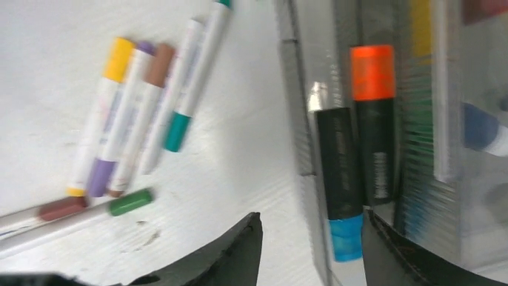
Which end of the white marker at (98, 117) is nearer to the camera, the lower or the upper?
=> The upper end.
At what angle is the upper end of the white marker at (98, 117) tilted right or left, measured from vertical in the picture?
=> Right by 19 deg.
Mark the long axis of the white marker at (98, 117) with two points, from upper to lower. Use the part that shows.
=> (125, 39) and (72, 196)
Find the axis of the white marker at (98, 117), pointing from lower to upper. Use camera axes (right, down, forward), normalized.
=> [0.38, -0.92, -0.09]
